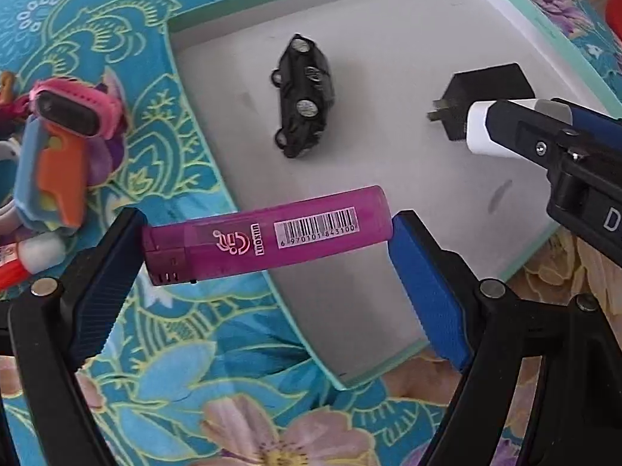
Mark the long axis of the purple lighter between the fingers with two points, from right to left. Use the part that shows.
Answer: (391, 209) and (143, 259)
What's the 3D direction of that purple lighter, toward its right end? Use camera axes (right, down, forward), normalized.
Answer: (0.95, -0.22, 0.23)
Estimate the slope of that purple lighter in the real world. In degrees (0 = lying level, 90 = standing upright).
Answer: 3 deg.
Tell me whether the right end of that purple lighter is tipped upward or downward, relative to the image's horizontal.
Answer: Up.
